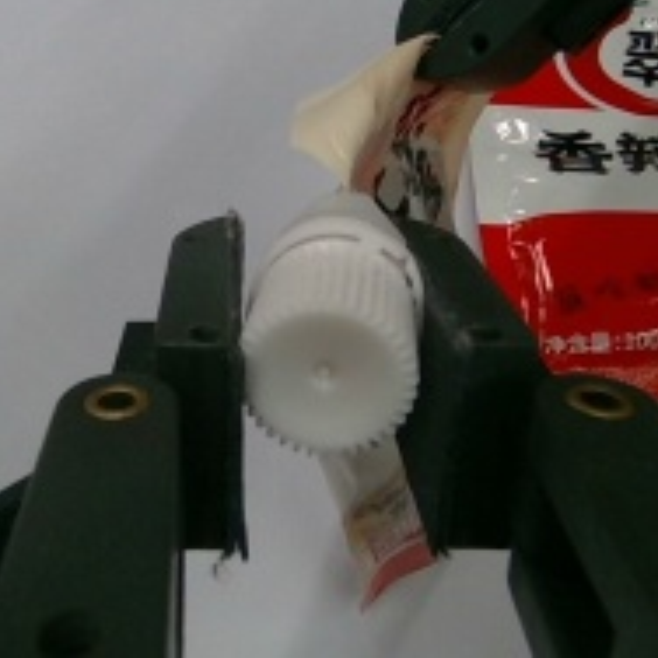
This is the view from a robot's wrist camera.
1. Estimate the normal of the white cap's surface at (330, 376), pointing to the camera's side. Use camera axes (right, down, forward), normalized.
(0.03, 0.34, -0.94)
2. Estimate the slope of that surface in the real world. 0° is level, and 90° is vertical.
44 degrees.
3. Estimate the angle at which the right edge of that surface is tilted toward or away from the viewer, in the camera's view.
2 degrees away.
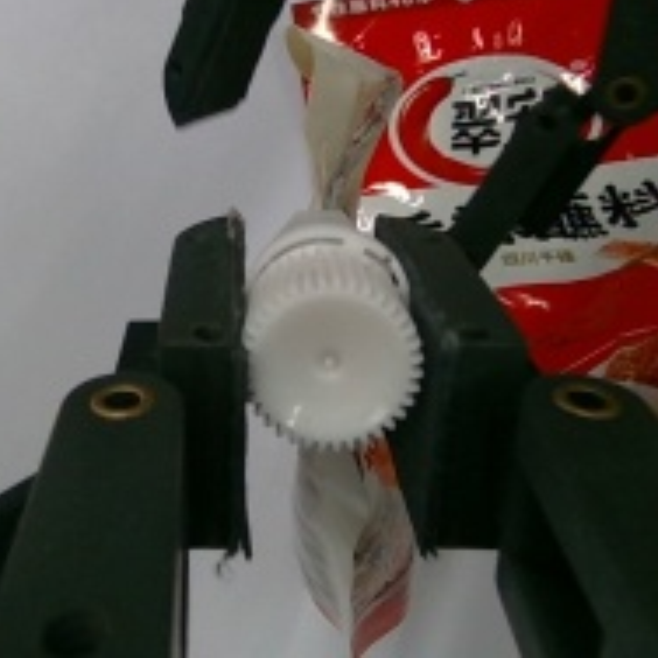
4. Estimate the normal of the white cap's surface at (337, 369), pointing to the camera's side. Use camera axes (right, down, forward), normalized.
(0.04, 0.23, -0.97)
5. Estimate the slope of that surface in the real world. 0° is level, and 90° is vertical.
35 degrees.
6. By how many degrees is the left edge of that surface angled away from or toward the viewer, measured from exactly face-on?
3 degrees toward.
